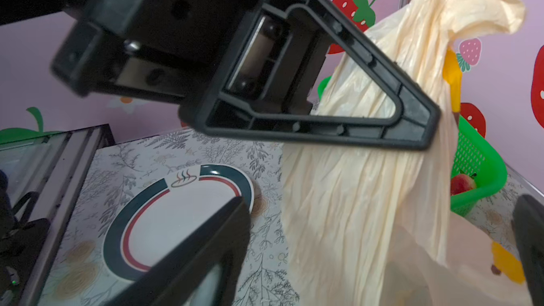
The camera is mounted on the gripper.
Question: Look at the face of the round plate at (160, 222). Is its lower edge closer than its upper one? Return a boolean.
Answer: true

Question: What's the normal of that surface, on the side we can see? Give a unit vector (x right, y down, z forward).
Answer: (-0.05, -0.75, -0.66)

